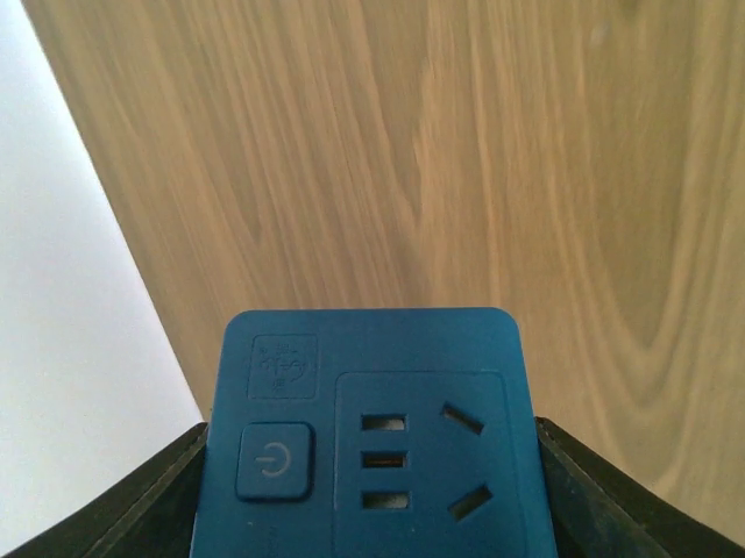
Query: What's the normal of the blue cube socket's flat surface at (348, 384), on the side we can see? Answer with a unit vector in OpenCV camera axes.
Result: x=0.00, y=-0.49, z=-0.87
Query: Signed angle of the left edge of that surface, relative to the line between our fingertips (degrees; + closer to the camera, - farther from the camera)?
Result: 1
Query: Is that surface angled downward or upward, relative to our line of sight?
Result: Up.
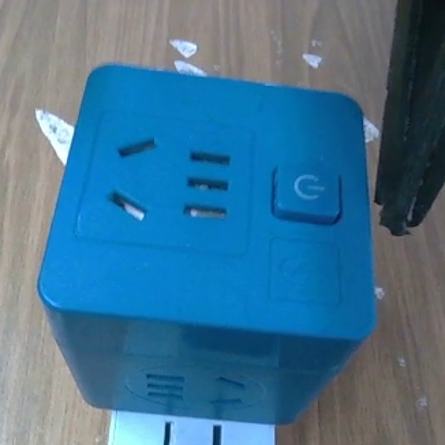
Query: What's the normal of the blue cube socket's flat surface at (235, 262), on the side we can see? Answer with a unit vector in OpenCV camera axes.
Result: x=0.10, y=-0.56, z=-0.82
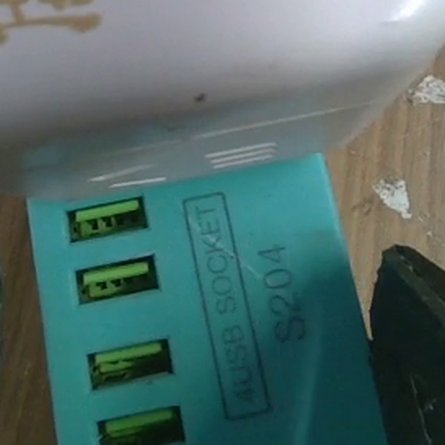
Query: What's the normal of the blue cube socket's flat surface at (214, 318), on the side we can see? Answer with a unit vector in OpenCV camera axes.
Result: x=0.00, y=0.00, z=-1.00
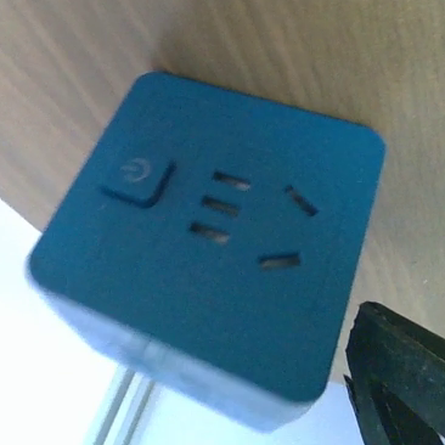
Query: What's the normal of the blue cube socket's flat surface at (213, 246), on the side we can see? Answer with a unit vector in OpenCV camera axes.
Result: x=0.02, y=-0.44, z=-0.90
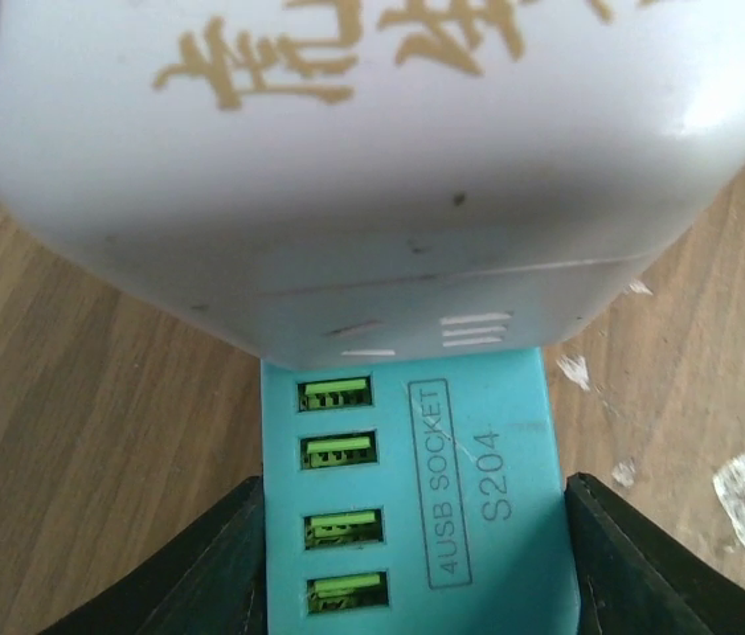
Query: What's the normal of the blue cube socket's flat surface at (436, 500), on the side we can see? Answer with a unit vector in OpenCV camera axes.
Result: x=-0.05, y=-0.23, z=-0.97
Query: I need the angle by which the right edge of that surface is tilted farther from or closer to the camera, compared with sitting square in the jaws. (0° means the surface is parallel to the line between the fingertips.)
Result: 3° farther.
